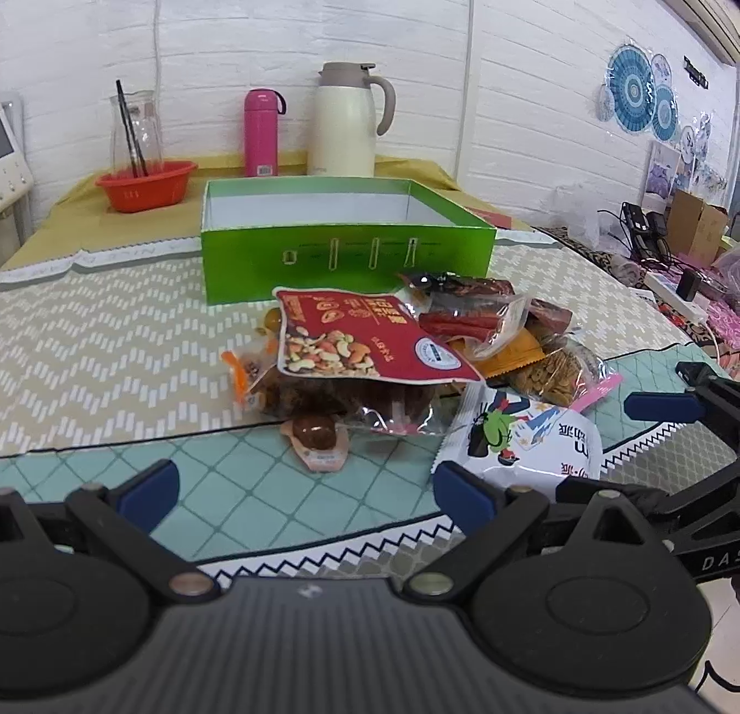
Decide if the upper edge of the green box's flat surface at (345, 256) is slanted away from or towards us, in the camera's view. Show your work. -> Normal (right, down, forward): (0.30, 0.58, -0.76)
Result: towards
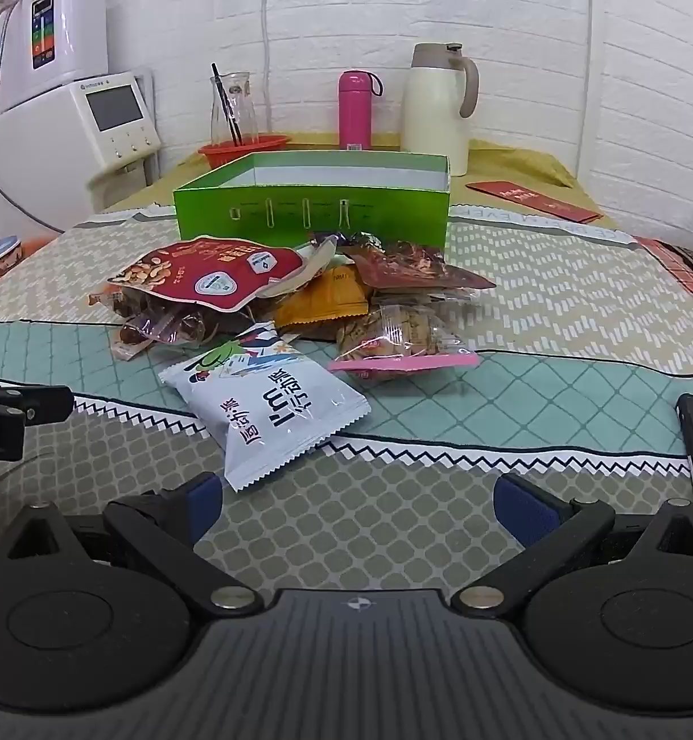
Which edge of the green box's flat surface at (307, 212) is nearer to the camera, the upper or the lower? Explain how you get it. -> Normal (right, down, forward): (-0.13, 0.62, -0.78)
Result: upper
